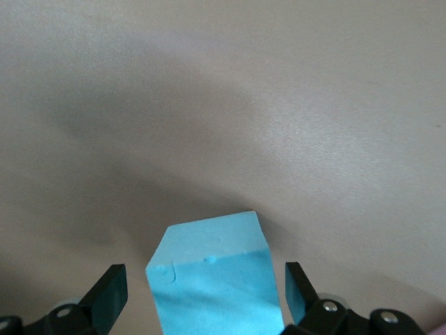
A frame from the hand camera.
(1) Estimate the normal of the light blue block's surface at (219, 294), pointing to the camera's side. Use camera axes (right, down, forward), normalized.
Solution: x=-0.01, y=0.09, z=-1.00
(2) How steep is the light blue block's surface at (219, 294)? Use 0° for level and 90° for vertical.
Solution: 5 degrees
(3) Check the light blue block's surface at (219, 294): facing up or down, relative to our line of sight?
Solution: down
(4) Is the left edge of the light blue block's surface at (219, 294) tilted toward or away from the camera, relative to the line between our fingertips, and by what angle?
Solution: 1 degree away from the camera
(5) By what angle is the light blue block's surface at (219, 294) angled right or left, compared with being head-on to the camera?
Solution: 2 degrees left
